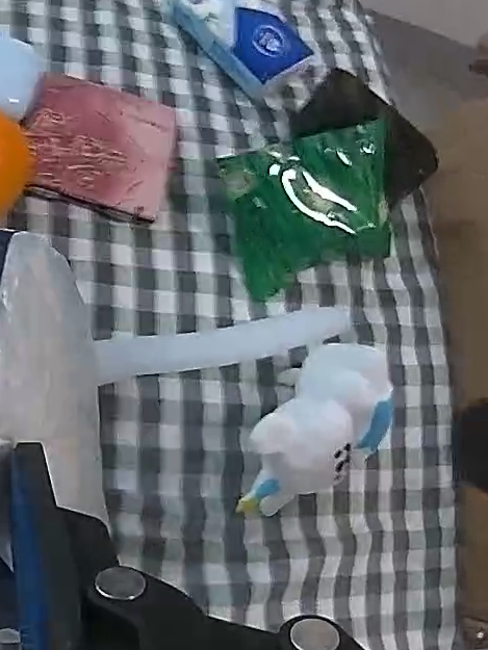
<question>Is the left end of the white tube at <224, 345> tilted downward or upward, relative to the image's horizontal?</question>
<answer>downward</answer>
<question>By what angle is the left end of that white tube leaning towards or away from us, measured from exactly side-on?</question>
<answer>towards us by 27°</answer>
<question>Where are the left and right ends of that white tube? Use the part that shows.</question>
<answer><95, 367> and <352, 320></answer>
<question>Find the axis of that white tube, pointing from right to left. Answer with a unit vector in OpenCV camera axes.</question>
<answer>(-0.87, 0.15, -0.47)</answer>
